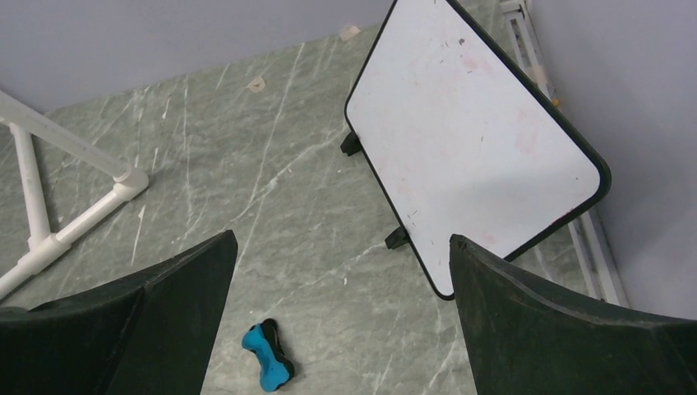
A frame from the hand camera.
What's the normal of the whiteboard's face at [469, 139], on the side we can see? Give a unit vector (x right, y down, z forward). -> [-0.86, 0.10, -0.51]
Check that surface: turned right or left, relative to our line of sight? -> Left.
